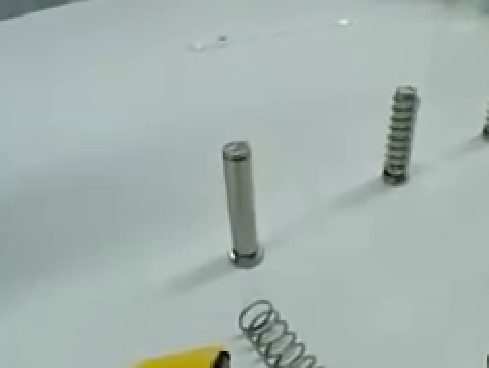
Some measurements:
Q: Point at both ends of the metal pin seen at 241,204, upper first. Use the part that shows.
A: 235,141 and 248,267
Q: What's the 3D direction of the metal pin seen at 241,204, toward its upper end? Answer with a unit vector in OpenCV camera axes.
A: (-0.06, -0.81, -0.58)
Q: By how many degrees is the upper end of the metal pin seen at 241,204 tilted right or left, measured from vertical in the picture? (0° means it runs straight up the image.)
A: Left by 6°
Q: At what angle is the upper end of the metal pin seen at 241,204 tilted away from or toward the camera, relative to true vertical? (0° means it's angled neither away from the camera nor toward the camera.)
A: Toward the camera by 2°
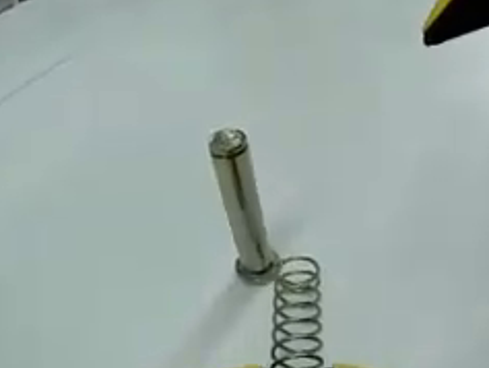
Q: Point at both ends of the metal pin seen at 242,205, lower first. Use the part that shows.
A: 263,282 and 223,128
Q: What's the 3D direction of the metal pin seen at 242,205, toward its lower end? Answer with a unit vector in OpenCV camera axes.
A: (0.19, 0.76, 0.62)
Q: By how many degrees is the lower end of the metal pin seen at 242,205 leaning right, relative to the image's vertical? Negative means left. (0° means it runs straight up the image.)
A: 15
